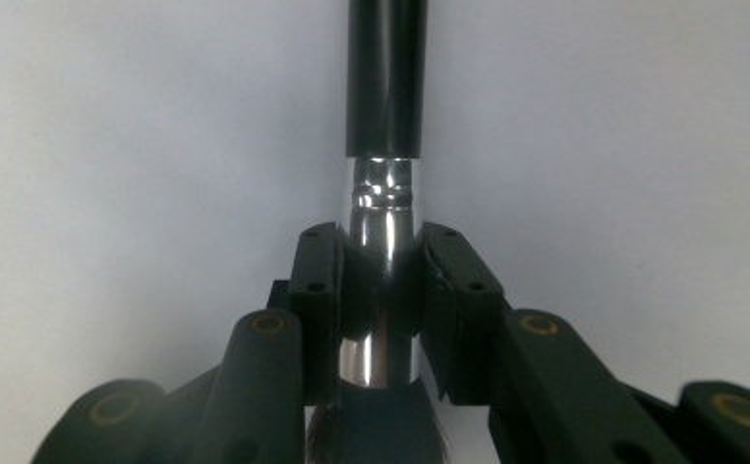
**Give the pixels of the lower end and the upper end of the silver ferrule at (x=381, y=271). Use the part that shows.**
(x=384, y=388) and (x=378, y=159)

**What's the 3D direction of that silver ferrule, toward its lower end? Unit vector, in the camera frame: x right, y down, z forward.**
(0.03, 0.98, 0.18)

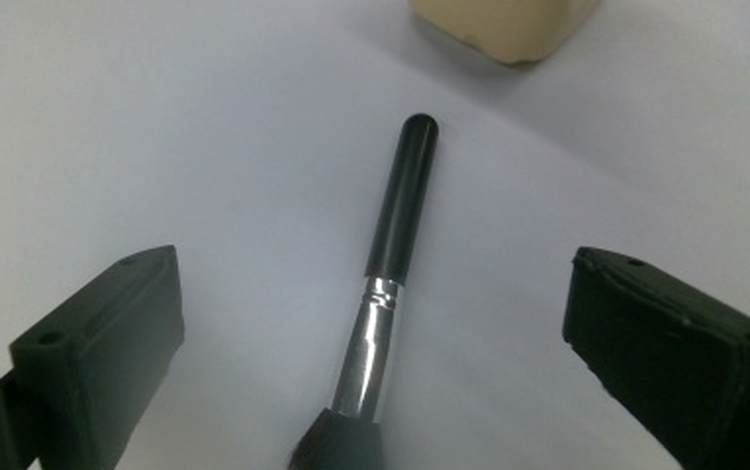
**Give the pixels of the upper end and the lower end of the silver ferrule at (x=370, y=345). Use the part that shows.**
(x=387, y=279) and (x=351, y=415)

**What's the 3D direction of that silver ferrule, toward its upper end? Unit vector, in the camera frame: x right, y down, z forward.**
(0.25, -0.90, 0.35)

